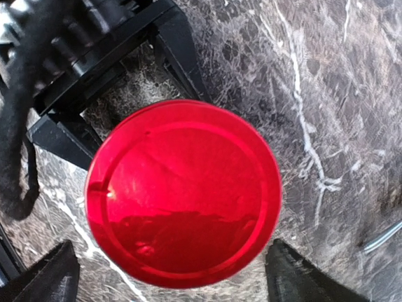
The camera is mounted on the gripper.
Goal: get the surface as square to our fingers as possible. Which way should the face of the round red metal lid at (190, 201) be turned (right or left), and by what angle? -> Turn it 1 degree left
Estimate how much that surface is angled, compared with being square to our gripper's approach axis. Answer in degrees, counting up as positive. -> 24
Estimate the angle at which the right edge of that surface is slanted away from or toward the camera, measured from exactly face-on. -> 5 degrees away from the camera
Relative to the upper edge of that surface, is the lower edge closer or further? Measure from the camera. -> Further
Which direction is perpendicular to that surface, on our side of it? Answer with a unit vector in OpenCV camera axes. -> [0.13, 0.10, -0.99]
